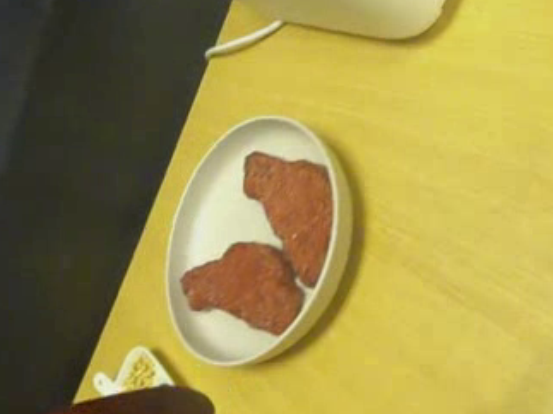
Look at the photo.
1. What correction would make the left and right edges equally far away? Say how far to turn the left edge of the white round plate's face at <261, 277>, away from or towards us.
turn it towards us by 49 degrees
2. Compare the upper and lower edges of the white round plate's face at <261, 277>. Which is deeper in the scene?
the upper edge
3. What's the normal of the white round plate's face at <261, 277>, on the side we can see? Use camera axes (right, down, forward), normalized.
[-0.73, -0.22, -0.65]
